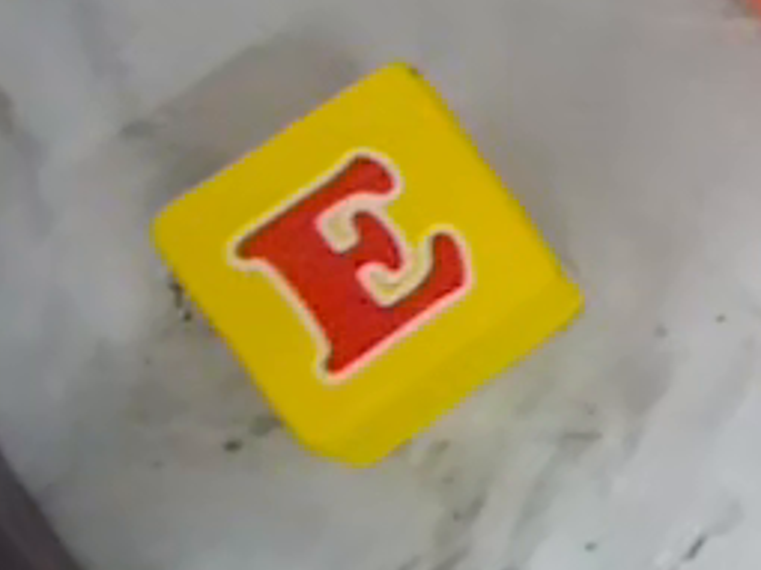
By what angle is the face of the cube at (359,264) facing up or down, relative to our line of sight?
Up by 10°.

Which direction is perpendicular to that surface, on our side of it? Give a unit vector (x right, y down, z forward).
[-0.20, -0.16, -0.97]

